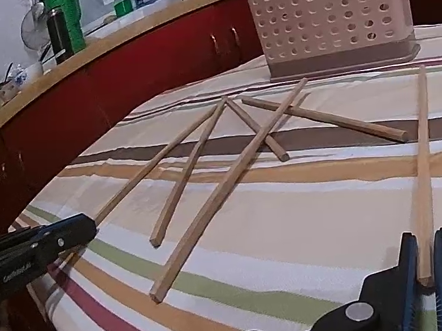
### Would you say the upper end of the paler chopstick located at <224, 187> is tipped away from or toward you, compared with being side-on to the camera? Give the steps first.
Ends: upper <307, 80>; lower <155, 302>
Axis, lower to upper (right, down, forward): [0.48, -0.58, 0.66]
Result: Away

